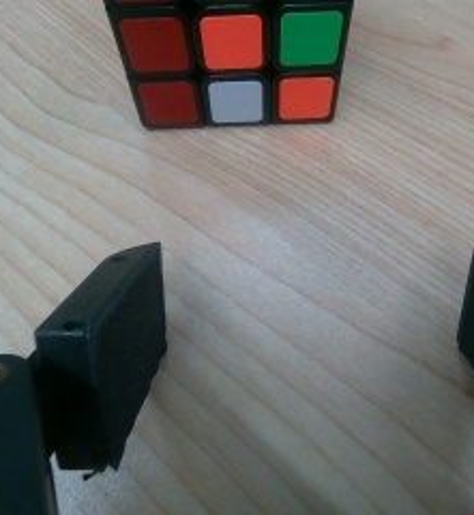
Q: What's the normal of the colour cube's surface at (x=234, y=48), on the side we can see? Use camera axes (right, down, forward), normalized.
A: x=0.02, y=0.84, z=-0.54
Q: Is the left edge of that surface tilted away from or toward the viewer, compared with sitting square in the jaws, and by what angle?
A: 3 deg toward
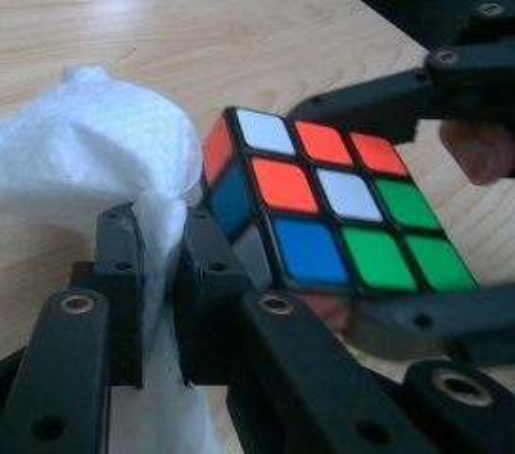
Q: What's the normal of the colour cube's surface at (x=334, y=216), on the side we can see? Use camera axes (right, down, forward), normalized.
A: x=0.50, y=-0.56, z=-0.66
